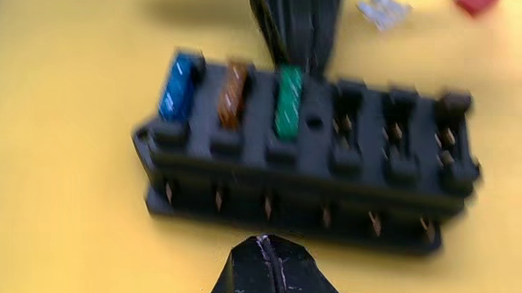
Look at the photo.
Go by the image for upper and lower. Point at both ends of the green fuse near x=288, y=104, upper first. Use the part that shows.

x=293, y=66 and x=284, y=139

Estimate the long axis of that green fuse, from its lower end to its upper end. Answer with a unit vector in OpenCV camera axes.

x=0.12, y=-0.81, z=0.57

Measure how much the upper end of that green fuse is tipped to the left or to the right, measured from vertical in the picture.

To the right by 7°

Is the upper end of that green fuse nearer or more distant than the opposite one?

More distant

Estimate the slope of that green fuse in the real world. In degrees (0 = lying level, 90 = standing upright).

0°

